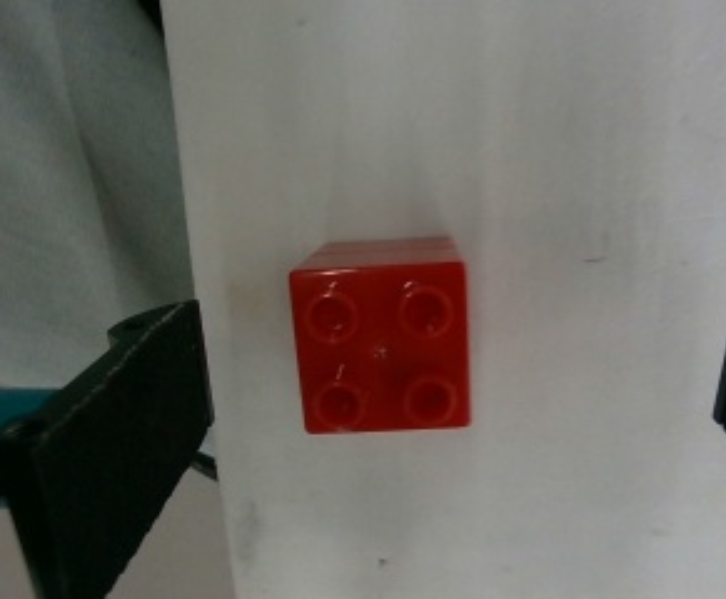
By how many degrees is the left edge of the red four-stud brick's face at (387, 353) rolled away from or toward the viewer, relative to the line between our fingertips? away by 1°
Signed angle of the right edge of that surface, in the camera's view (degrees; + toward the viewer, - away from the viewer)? 2
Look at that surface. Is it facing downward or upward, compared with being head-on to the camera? down
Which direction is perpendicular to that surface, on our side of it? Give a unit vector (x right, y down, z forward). x=-0.08, y=0.22, z=-0.97
